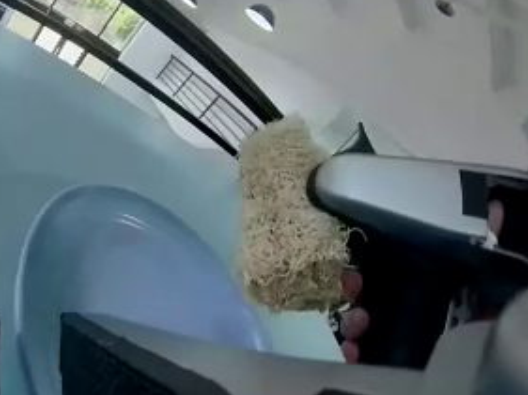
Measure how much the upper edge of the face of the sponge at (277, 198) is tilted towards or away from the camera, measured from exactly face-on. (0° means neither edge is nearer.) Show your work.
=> Normal (right, down, forward): x=-0.11, y=-0.35, z=-0.93
Result: 20 degrees away
